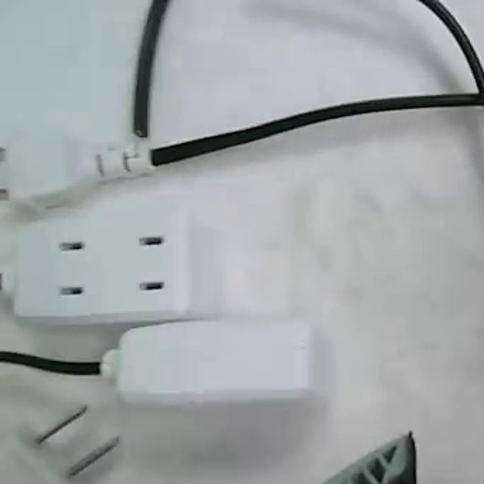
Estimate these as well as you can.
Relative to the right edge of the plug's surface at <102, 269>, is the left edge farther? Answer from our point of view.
yes
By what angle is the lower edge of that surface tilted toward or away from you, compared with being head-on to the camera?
13° toward
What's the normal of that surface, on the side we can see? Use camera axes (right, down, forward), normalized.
[-0.36, -0.24, -0.90]
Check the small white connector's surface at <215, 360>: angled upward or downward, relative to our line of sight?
up
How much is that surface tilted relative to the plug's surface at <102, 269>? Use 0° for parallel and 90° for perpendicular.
4°
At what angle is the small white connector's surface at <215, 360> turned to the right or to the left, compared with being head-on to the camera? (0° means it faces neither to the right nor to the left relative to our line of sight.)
23° left
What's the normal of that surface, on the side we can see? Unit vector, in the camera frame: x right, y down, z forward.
[-0.35, -0.31, -0.89]
